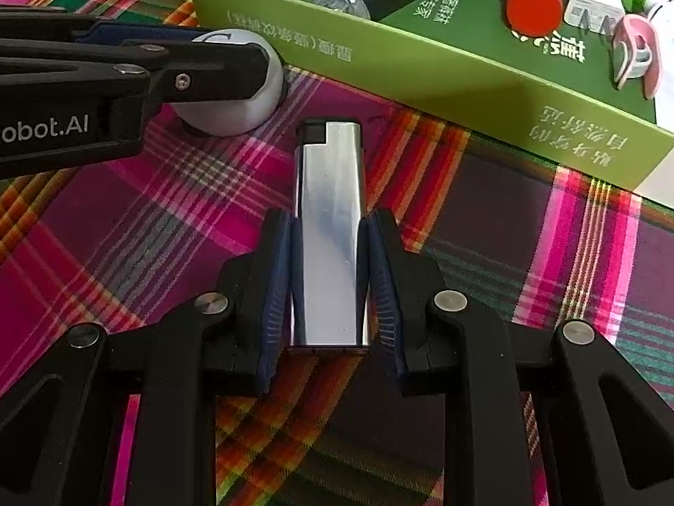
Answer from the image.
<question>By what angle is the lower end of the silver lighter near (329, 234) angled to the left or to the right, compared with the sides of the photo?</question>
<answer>0 degrees</answer>
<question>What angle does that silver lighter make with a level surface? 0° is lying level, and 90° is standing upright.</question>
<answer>2 degrees</answer>
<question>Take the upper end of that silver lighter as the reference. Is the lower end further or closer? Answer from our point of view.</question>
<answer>closer</answer>
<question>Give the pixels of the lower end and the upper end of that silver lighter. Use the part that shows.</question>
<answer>(329, 350) and (329, 117)</answer>
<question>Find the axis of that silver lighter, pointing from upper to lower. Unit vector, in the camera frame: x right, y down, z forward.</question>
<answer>x=0.01, y=0.95, z=-0.32</answer>
